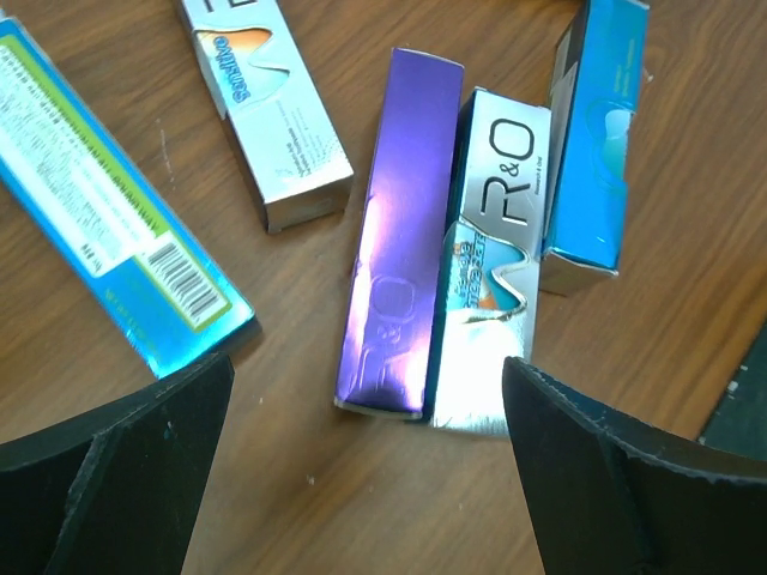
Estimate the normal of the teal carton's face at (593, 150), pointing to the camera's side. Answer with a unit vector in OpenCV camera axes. x=0.18, y=-0.26, z=-0.95
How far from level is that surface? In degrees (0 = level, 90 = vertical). 0 degrees
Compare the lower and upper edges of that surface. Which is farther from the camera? upper
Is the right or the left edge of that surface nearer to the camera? left
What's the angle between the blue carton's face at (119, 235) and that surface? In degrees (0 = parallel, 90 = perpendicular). 1 degree
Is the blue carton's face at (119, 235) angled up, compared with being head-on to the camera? yes
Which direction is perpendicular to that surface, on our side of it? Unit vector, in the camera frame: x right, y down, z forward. x=0.17, y=-0.24, z=-0.96
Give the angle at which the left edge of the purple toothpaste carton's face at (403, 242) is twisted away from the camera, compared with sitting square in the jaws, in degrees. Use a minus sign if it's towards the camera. -10
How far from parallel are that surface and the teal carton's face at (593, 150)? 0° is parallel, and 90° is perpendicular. 1 degree
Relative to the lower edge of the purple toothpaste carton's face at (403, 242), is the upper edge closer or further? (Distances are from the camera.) further
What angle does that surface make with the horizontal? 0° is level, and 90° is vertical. 1 degree
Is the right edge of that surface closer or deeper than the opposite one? deeper
